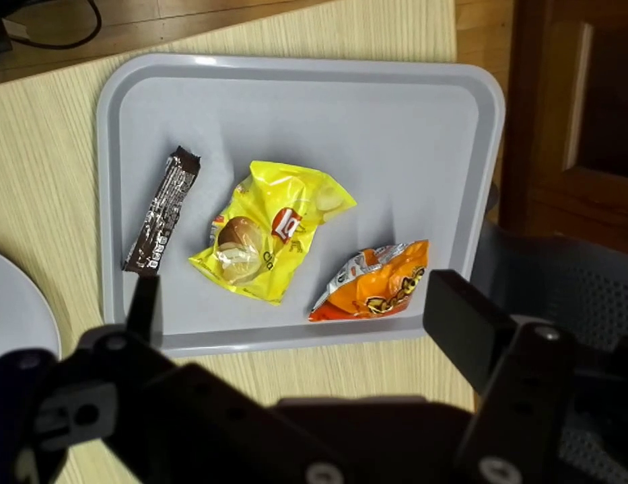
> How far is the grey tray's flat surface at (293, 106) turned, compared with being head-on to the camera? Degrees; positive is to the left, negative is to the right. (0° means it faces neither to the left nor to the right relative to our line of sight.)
-21
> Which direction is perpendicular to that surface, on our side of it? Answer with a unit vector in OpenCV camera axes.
[0.40, 0.32, -0.86]
